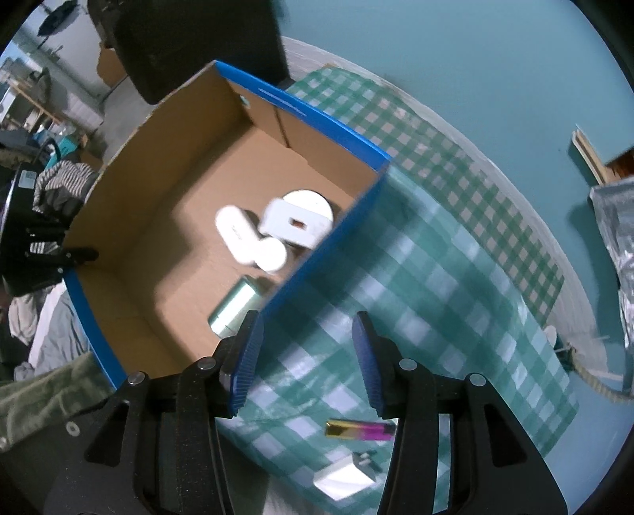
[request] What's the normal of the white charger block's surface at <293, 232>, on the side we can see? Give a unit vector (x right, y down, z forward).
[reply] x=0.30, y=0.05, z=-0.95
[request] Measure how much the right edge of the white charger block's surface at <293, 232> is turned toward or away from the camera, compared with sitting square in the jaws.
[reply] 15 degrees away from the camera.
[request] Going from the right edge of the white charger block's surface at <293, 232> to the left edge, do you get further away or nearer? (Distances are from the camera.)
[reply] Nearer.
